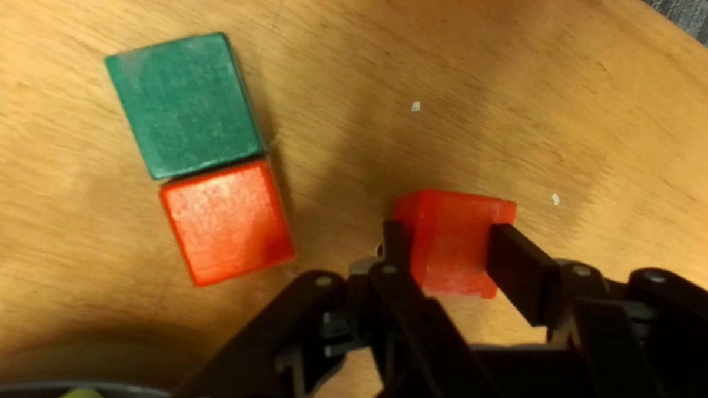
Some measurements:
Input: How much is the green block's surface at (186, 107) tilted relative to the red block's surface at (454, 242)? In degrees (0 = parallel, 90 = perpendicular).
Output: 5 deg
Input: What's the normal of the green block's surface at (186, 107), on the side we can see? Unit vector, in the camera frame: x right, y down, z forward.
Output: (0.18, 0.17, -0.97)
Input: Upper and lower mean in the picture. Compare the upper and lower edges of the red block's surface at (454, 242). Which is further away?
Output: lower
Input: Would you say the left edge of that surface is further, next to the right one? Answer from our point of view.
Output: no
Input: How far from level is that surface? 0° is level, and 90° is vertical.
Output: 4 deg
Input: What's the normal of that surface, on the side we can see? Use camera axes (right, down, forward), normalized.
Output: (0.14, 0.10, -0.99)
